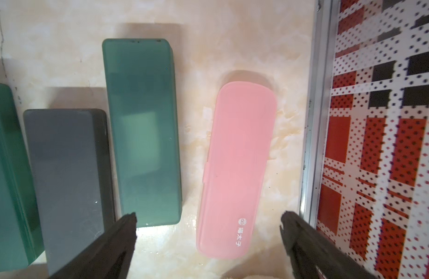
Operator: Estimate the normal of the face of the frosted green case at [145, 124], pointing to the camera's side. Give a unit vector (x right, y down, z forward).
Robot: [0.13, 0.16, -0.98]
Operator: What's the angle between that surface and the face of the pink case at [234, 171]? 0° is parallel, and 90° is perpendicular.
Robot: 1°
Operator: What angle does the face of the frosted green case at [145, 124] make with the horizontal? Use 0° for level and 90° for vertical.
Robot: 2°
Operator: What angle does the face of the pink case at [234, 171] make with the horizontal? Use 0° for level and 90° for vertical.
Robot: 1°
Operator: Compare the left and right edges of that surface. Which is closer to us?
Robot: the left edge
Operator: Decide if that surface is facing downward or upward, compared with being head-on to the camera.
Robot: downward
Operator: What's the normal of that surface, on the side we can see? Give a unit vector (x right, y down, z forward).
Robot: [0.13, 0.14, -0.98]
